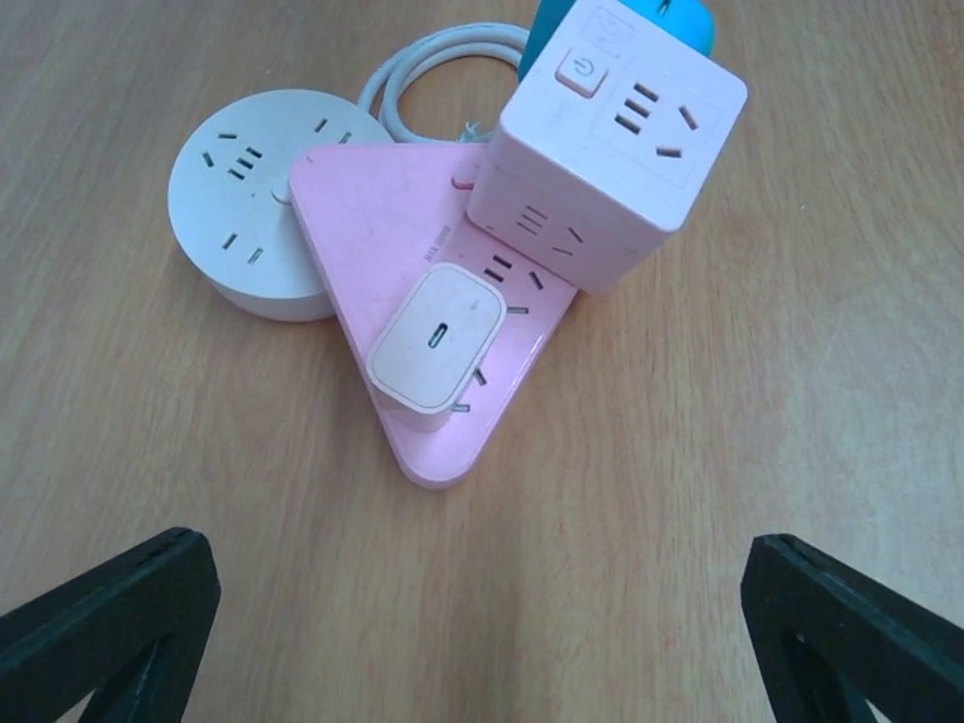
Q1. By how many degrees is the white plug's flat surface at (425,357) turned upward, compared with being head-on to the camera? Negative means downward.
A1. 15

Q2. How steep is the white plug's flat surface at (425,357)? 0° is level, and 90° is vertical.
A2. 20°

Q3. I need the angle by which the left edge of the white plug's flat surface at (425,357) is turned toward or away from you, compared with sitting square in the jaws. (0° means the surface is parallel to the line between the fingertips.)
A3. 7° toward me

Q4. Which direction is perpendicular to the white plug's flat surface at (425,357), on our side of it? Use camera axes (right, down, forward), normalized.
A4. [0.12, -0.26, -0.96]

